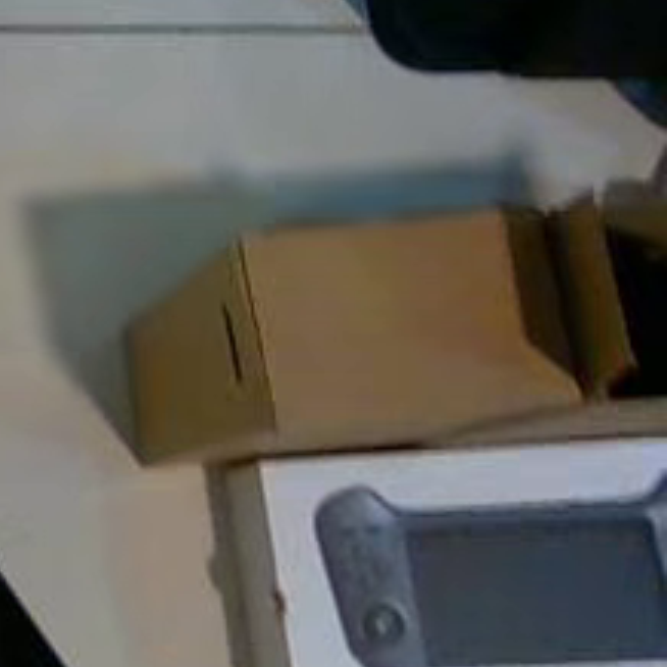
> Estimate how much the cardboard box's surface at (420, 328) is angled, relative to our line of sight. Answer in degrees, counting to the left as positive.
-19
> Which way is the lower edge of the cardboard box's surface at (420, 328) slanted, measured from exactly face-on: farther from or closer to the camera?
Closer to the camera.
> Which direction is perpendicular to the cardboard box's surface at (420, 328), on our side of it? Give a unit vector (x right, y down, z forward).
[0.27, -0.20, -0.94]
